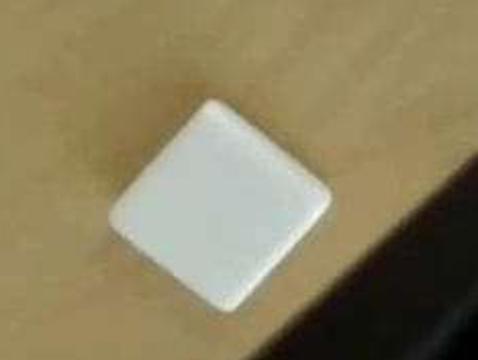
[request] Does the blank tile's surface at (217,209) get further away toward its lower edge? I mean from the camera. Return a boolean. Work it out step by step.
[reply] Normal (right, down, forward): (-0.20, 0.35, -0.92)
Result: true
